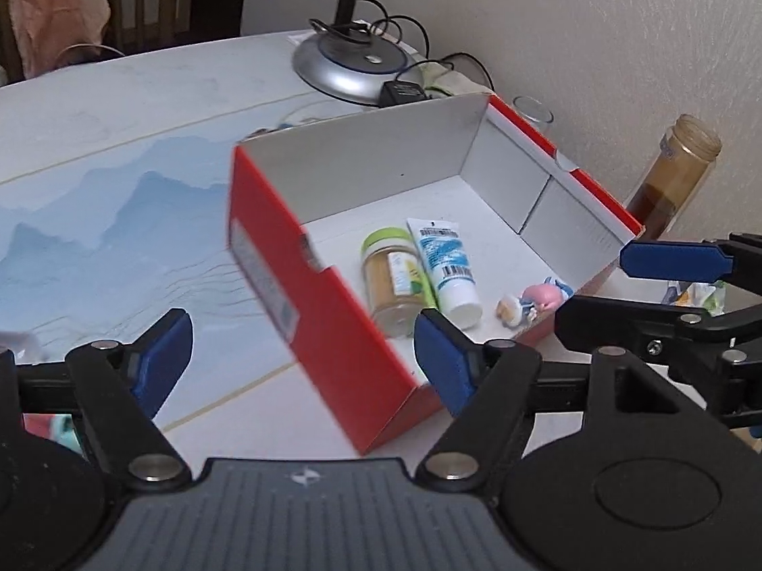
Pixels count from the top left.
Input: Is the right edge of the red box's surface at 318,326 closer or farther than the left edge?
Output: closer
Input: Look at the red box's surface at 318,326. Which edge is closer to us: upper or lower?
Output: upper
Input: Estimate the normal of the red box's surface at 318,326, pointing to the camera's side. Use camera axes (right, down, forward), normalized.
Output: x=-0.78, y=0.33, z=-0.54
